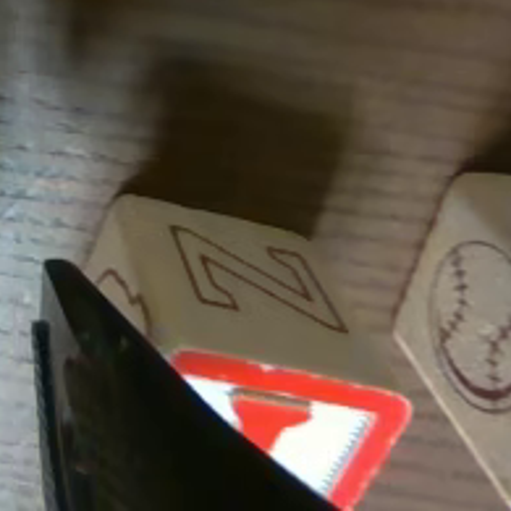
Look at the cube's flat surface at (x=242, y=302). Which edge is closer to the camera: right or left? left
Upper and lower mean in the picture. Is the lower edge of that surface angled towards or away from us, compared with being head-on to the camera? towards
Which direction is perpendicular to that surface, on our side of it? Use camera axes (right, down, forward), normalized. (0.39, -0.78, -0.49)
